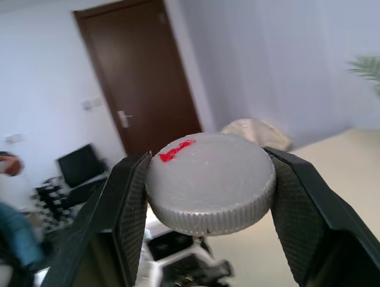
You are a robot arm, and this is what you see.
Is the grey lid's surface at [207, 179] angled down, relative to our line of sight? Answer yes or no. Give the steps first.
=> Normal (right, down, forward): x=-0.13, y=-0.82, z=-0.56
Result: No.
